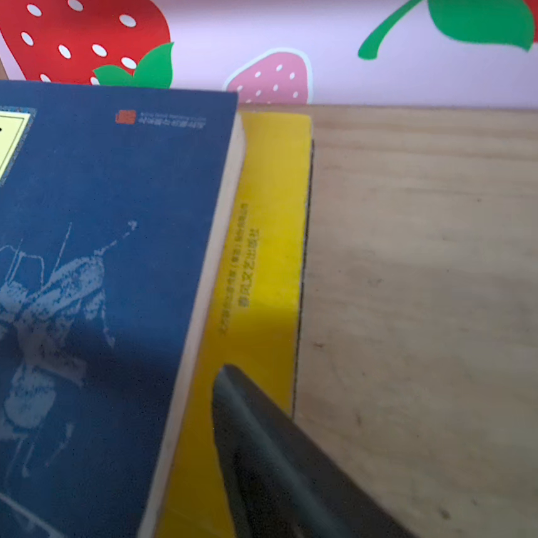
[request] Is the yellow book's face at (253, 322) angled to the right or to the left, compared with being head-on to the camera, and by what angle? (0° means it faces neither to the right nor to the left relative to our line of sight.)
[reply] 2 degrees right
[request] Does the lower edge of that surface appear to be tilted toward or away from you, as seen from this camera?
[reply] toward
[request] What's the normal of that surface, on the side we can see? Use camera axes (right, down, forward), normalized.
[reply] [0.05, -0.51, -0.86]
